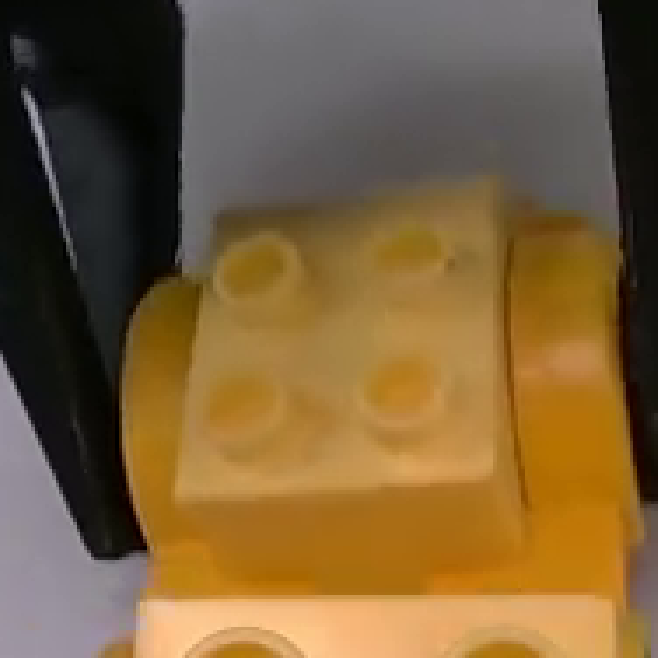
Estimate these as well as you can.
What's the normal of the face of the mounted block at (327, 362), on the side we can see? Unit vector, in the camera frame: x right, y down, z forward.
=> x=-0.22, y=-0.58, z=-0.79
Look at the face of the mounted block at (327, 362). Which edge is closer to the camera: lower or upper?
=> lower
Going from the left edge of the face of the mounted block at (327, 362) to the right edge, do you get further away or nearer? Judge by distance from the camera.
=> nearer
